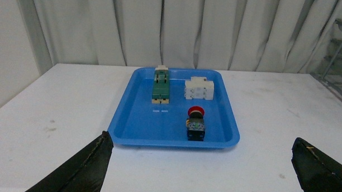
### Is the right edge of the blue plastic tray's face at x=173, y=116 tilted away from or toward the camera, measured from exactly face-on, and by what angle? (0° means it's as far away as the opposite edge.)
0 degrees

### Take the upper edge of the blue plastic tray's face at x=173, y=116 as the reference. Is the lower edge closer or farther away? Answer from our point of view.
closer

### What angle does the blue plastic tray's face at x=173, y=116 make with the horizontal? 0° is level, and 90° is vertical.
1 degree

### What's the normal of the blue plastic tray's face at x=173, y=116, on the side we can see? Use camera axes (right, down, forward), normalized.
x=-0.01, y=-0.84, z=-0.55

